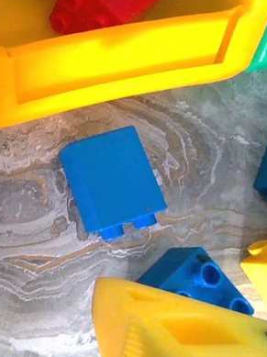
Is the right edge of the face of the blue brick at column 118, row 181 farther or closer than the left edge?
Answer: farther
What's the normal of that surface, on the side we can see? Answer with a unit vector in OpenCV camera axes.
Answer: [0.47, -0.21, -0.86]
